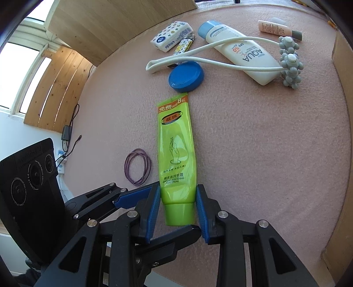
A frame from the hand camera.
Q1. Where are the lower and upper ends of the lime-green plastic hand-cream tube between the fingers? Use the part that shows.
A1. [179, 225] and [173, 93]

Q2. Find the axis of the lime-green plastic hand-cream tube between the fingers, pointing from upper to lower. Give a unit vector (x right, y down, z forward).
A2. [0.04, 0.87, -0.48]

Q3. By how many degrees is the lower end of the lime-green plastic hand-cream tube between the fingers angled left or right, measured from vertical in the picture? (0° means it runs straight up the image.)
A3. right by 3°

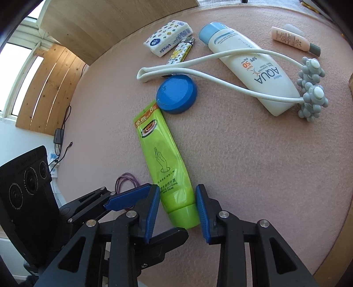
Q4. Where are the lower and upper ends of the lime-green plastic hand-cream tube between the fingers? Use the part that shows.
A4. [188, 228] and [145, 103]

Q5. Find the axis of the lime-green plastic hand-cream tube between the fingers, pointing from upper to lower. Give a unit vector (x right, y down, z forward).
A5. [0.34, 0.82, -0.47]

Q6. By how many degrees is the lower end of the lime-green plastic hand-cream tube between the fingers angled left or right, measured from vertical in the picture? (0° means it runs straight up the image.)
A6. right by 19°

